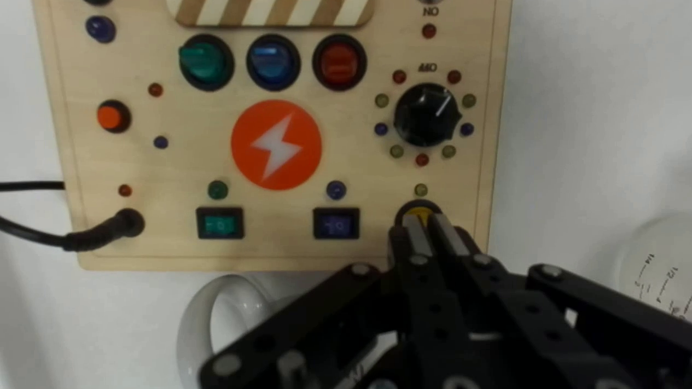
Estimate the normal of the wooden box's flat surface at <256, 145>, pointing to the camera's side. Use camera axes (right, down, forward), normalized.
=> [-0.06, 0.23, -0.97]
